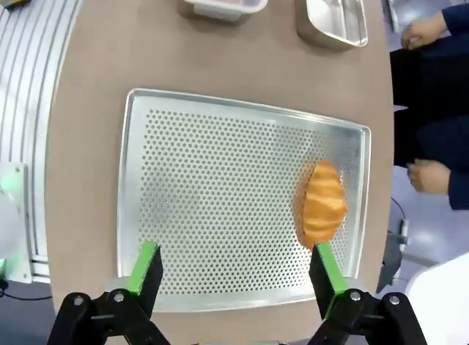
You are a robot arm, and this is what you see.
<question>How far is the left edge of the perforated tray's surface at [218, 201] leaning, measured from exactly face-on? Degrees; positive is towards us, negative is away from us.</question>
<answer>13</answer>
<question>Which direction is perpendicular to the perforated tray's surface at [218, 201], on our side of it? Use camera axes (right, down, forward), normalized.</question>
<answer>(0.28, 0.01, -0.96)</answer>
